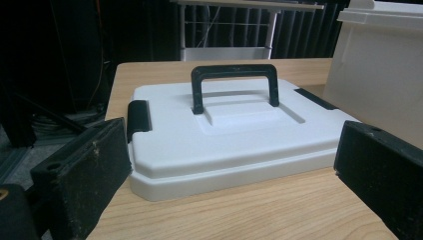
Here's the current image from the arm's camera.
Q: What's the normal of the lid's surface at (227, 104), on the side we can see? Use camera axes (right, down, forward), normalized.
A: [0.05, -0.87, -0.48]
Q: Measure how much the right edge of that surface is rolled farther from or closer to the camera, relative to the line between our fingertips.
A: farther by 3°
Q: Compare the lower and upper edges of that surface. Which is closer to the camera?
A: lower
